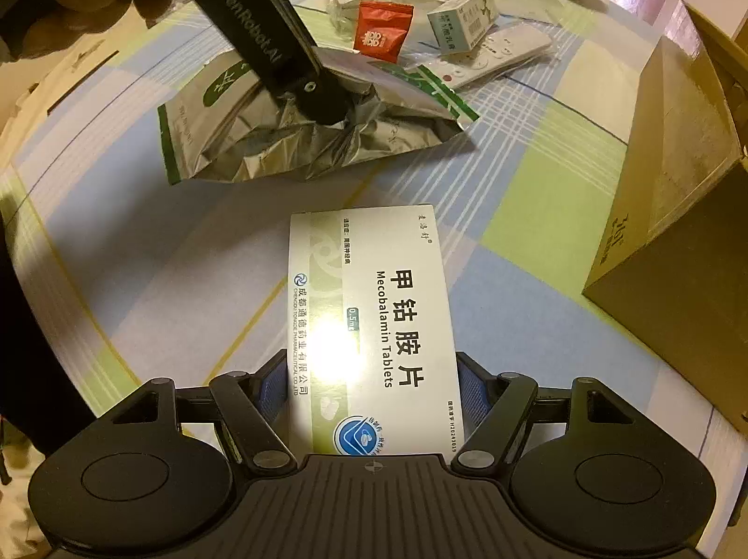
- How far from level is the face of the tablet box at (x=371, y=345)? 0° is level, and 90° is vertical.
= 11 degrees
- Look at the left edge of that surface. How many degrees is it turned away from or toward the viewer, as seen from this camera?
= 1 degree away from the viewer
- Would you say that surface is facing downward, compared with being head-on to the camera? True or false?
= False
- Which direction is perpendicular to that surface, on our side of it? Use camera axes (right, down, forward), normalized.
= [-0.01, -0.52, -0.86]
